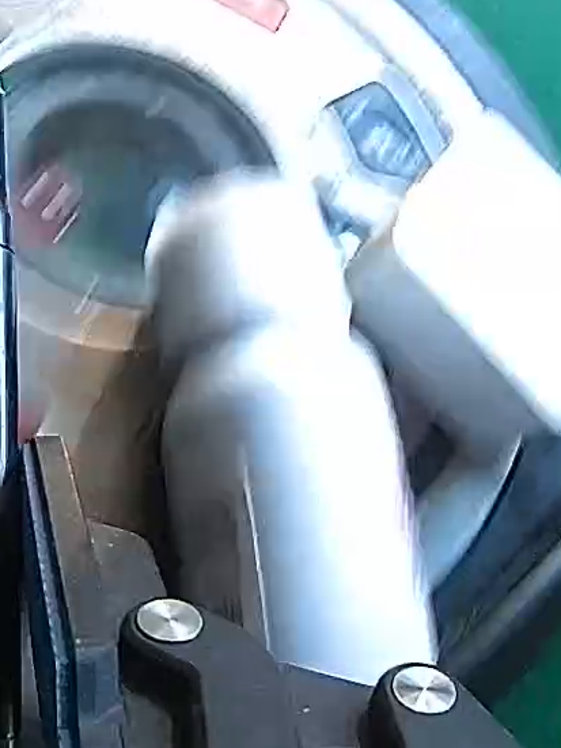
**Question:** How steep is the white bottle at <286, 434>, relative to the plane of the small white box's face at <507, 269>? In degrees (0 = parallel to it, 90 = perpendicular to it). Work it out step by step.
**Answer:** Ends: upper <210, 180>; lower <344, 690>
Axis, lower to upper (right, down, forward): x=-0.27, y=-0.90, z=0.34
Other normal: x=0.41, y=-0.33, z=-0.85
Result: 6°.

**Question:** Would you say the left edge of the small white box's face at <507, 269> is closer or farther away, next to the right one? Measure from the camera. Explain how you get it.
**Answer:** Normal (right, down, forward): x=0.41, y=-0.33, z=-0.85
Result: Closer.

